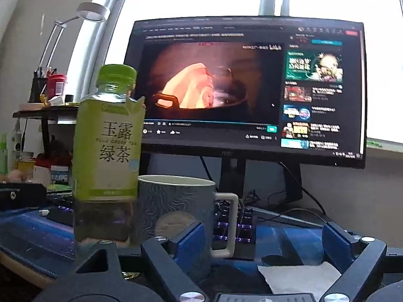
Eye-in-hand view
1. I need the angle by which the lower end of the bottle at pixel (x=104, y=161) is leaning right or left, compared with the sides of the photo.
left by 4°
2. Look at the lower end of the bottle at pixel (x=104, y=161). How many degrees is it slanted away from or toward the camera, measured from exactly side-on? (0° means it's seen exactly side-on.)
toward the camera by 2°
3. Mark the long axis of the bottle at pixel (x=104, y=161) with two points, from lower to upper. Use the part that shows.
(x=105, y=259) and (x=120, y=64)
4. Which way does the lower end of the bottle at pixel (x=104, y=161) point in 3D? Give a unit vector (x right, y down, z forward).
[-0.07, 0.99, -0.10]
